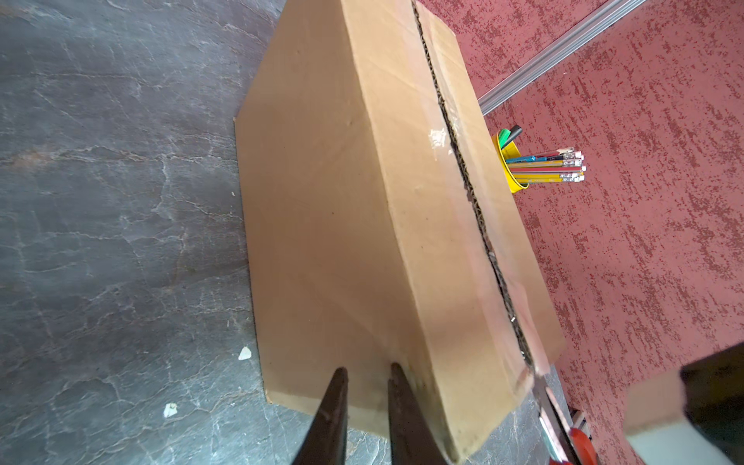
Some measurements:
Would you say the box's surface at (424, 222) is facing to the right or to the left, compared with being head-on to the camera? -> Right
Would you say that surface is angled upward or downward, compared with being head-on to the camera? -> Up
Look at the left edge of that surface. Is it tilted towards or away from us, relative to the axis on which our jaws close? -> Towards
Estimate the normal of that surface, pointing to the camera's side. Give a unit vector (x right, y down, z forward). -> x=0.61, y=-0.32, z=-0.72
